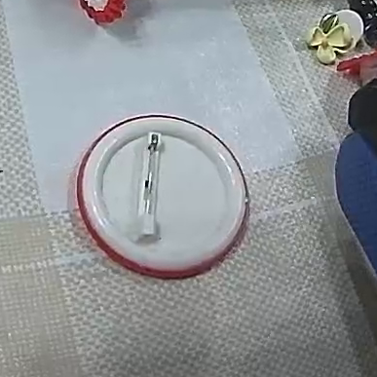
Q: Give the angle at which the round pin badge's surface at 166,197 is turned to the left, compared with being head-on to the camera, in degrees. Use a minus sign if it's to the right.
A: -14
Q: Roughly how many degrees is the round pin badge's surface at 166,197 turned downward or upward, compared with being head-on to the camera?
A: up by 23°
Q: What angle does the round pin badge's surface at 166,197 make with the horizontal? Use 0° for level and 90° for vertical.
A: 2°
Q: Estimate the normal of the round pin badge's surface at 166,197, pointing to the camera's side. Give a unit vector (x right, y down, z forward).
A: (0.25, -0.39, -0.88)
